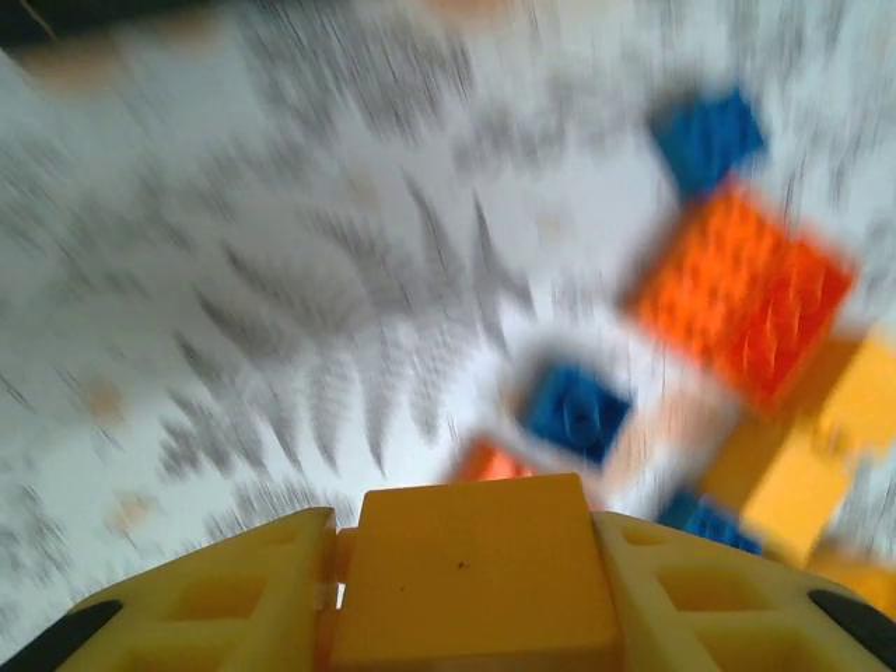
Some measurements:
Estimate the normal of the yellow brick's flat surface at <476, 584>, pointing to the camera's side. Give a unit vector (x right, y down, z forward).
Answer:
[-0.11, -0.82, -0.56]
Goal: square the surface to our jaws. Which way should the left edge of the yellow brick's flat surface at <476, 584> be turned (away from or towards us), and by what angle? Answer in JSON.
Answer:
{"turn": "towards", "degrees": 5}
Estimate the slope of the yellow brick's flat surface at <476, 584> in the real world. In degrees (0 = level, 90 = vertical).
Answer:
60 deg
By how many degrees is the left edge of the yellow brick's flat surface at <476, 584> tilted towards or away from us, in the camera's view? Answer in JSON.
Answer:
{"direction": "away", "degrees": 5}
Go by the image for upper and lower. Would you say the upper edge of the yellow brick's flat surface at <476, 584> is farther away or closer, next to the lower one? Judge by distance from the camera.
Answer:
farther away
